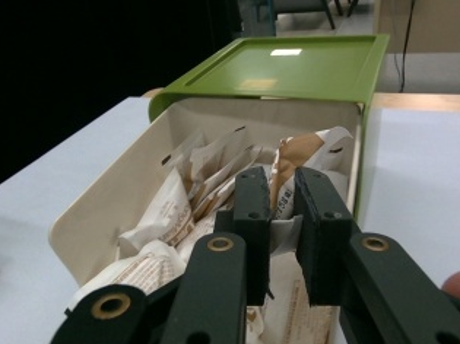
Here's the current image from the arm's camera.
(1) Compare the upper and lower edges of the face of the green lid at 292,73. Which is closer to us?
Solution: lower
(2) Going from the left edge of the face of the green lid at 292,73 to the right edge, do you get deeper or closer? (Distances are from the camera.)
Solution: closer
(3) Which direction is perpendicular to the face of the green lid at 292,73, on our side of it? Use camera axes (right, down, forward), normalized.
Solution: x=-0.19, y=-0.80, z=-0.57
